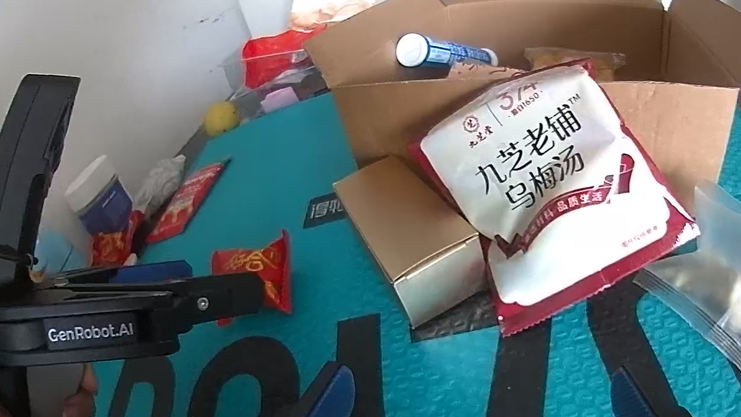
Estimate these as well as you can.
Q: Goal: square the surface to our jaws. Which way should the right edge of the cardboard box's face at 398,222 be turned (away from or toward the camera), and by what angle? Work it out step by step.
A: Normal (right, down, forward): (-0.33, -0.76, -0.56)
Line between the fingertips: (0.96, -0.02, -0.29)
Result: turn it 8° away from the camera
